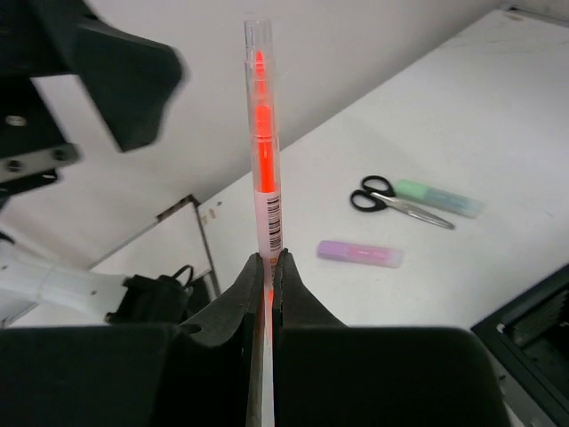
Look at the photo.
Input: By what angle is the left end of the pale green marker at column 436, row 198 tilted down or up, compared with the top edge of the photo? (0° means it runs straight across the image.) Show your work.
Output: Ends: left column 395, row 185; right column 481, row 211
Result: 17 degrees up
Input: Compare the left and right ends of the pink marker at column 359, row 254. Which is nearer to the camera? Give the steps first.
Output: Ends: left column 317, row 248; right column 402, row 260
Axis, right to left (right, down, forward): (-0.86, -0.08, 0.51)
Result: right
